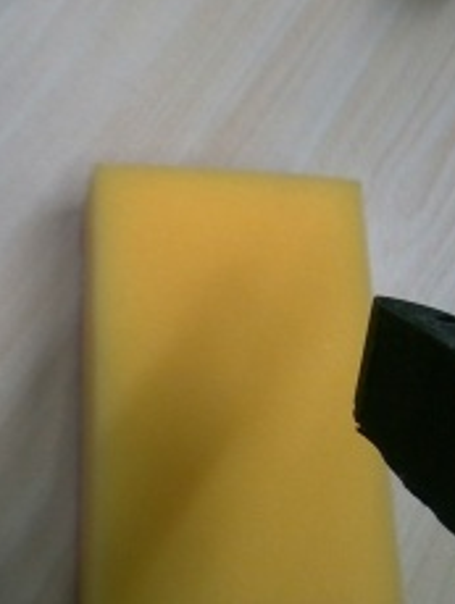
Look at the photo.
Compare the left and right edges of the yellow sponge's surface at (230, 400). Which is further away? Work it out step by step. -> Normal (right, down, forward): (0.37, -0.20, -0.91)
Result: Right.
